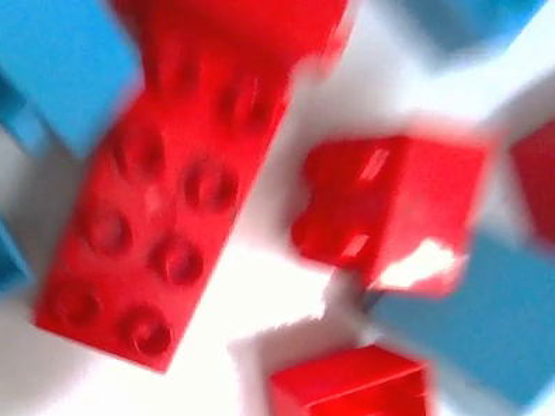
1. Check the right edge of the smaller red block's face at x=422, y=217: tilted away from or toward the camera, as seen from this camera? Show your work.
Normal (right, down, forward): [0.42, 0.06, -0.91]
Result: Away
